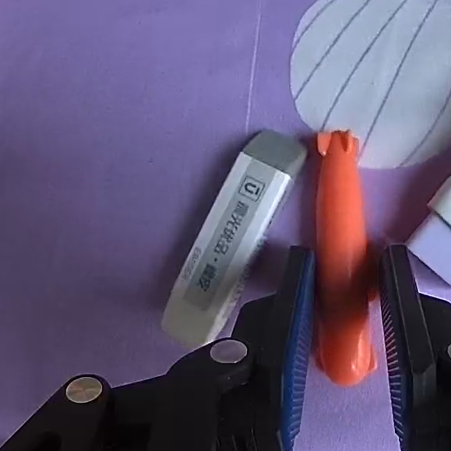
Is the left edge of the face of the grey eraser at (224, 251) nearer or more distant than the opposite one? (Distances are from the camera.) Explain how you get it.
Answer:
Normal (right, down, forward): (-0.28, -0.08, -0.96)
Result: More distant
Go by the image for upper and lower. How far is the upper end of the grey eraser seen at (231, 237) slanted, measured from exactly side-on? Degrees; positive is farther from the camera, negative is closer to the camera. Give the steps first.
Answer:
Ends: upper (283, 129); lower (182, 345)
Axis, lower to upper (right, down, forward): (0.43, -0.90, -0.04)
Result: -3
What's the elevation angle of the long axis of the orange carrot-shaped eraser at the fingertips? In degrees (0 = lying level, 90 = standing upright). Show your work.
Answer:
Ends: upper (335, 130); lower (348, 386)
Axis, lower to upper (right, down, forward): (0.01, -0.99, 0.14)
Up: (-0.30, -0.12, -0.95)
Result: 1 degree
